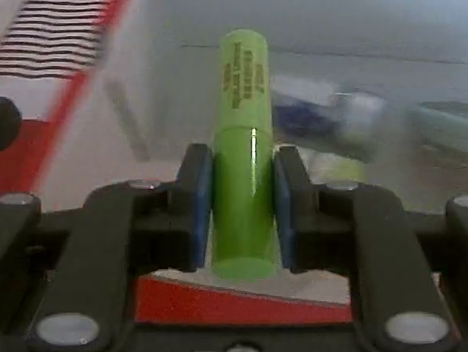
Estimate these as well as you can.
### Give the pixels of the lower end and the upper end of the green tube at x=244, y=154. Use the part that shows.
x=242, y=278 and x=246, y=30

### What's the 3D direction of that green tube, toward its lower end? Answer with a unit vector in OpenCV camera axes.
[-0.03, 0.82, -0.57]

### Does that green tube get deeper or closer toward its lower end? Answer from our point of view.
Closer.

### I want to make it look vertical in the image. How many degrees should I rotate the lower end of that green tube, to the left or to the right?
Turn it to the right by 1 degree.

